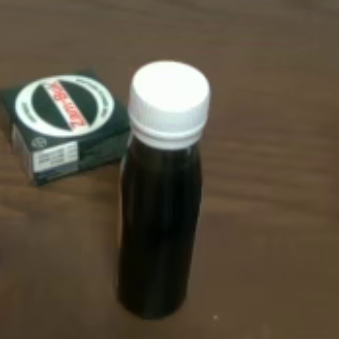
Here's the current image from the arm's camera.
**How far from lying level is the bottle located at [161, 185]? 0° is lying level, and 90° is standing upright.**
83°

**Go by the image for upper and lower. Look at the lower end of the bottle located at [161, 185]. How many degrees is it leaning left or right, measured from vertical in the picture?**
6° left

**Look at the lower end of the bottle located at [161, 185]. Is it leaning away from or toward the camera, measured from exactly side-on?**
Away from the camera

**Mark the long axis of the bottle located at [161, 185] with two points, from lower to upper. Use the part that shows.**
[148, 318] and [173, 62]

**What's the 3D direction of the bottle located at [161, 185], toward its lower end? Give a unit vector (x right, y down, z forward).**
[-0.09, 0.81, 0.59]

